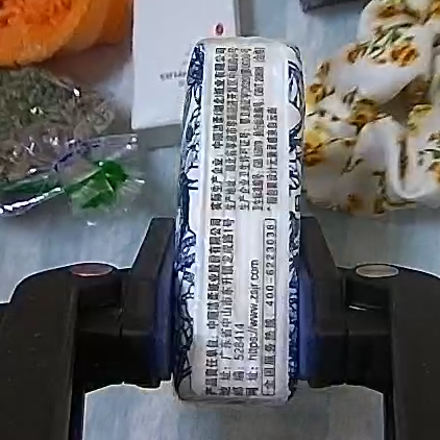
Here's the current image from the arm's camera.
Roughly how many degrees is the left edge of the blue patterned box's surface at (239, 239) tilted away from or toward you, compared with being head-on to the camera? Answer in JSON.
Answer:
{"direction": "away", "degrees": 4}
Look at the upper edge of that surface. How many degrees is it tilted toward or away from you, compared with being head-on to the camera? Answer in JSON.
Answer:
{"direction": "away", "degrees": 17}
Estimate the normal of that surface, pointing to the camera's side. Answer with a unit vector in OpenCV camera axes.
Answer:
x=-0.09, y=-0.31, z=-0.95
